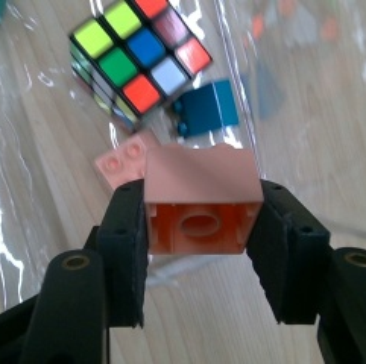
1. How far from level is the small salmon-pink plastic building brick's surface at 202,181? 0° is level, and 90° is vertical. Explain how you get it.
Normal (right, down, forward): [0.04, -0.52, -0.85]
Up: [0.29, -0.01, -0.96]
Result: 34 deg
